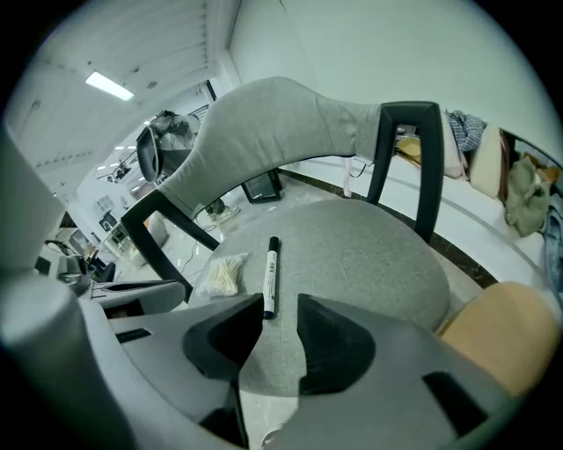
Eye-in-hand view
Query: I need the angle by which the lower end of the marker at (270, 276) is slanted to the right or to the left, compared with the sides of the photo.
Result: To the left by 5 degrees
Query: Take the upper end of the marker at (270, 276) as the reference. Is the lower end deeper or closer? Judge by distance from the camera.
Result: Closer
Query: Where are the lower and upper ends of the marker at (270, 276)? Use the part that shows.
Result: (267, 319) and (274, 236)
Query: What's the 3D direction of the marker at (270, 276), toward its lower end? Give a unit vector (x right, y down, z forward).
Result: x=-0.01, y=0.58, z=-0.82
